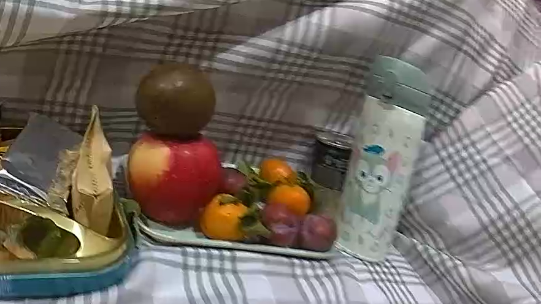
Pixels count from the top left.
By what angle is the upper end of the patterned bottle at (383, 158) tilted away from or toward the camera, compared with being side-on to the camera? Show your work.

Ends: upper (400, 59); lower (356, 256)
Axis, lower to upper (right, down, forward): [0.21, -0.96, -0.18]
Result: 7 degrees toward

